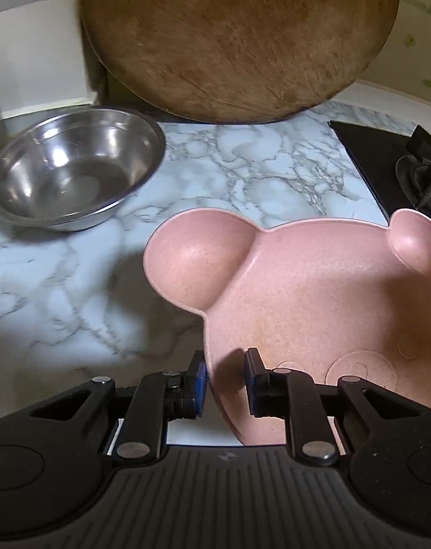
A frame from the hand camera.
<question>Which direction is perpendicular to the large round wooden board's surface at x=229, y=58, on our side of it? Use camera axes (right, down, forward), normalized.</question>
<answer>[0.20, 0.87, -0.45]</answer>
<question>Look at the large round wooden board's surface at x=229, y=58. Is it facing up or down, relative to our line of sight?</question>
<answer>Down.</answer>
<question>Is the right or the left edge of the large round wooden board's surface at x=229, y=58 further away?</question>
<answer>Right.</answer>
